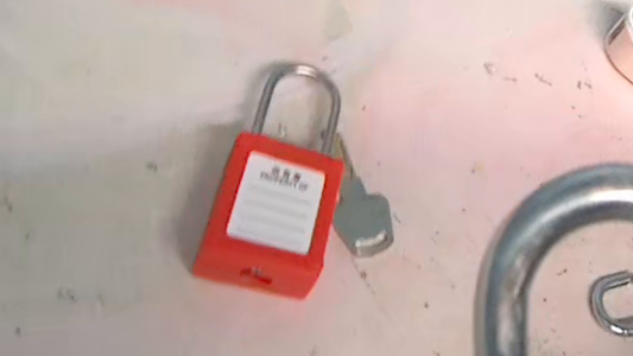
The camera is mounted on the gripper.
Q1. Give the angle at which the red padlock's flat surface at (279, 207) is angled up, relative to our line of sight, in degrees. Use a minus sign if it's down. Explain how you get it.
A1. Normal (right, down, forward): [0.26, -0.47, -0.85]
Result: 27

